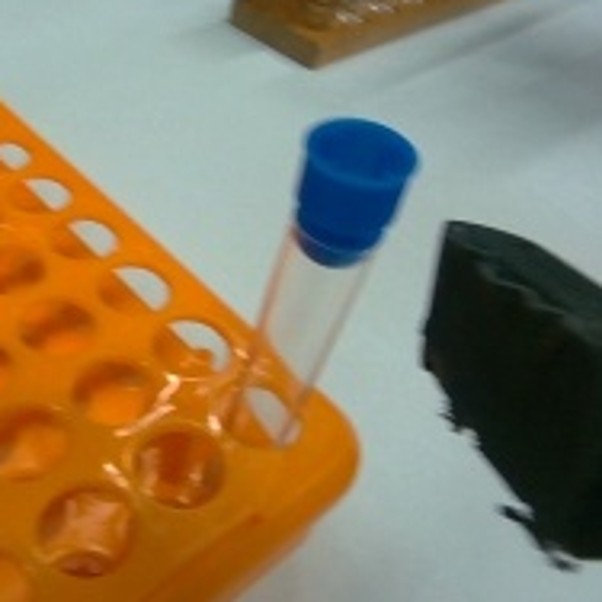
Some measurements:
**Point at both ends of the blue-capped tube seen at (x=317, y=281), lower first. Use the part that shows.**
(x=263, y=438) and (x=371, y=122)

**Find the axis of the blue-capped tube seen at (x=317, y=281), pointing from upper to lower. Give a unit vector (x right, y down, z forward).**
x=-0.22, y=0.68, z=0.70

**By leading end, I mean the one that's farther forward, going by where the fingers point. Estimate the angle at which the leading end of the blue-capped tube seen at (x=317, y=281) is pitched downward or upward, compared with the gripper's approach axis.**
Down by 66 deg

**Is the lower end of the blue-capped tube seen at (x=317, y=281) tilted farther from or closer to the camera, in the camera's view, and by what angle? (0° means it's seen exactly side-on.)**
Farther by 45 deg

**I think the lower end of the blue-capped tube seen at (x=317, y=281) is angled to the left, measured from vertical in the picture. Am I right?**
Yep

